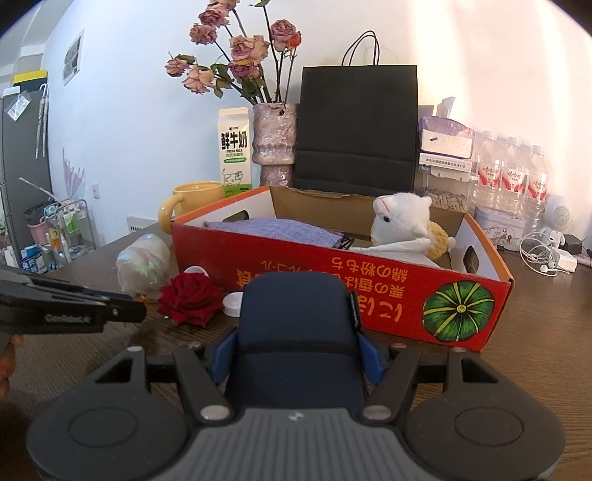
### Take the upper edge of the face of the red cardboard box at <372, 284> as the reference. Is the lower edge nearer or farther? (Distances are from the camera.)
Farther

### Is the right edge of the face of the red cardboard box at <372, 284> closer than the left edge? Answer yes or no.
Yes

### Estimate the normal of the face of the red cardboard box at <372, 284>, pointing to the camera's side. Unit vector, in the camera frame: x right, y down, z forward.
(-0.39, 0.36, -0.84)

